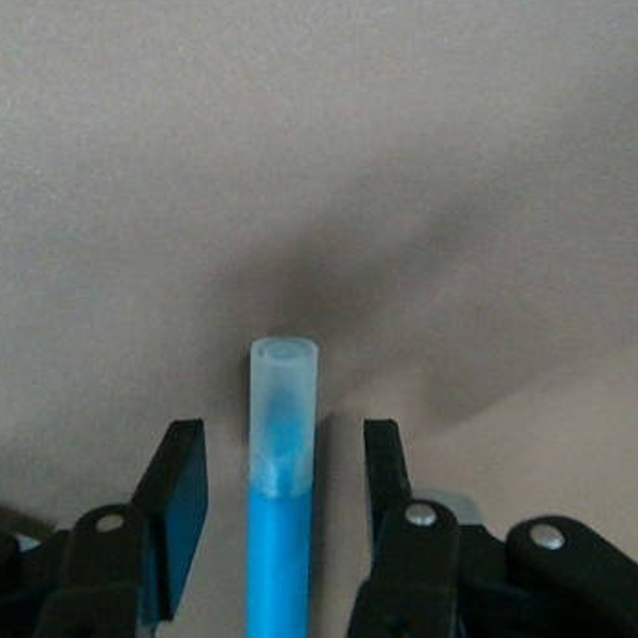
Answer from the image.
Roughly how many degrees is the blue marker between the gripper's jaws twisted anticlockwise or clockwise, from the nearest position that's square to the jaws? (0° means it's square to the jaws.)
clockwise by 3°
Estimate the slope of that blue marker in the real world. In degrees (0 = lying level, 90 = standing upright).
2°
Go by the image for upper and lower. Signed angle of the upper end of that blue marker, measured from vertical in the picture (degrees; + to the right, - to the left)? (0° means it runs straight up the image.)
2
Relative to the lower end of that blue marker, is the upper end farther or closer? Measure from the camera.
closer
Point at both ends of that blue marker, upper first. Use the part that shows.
(x=286, y=338) and (x=276, y=637)
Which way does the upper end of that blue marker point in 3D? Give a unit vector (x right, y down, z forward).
(0.04, -0.93, -0.35)
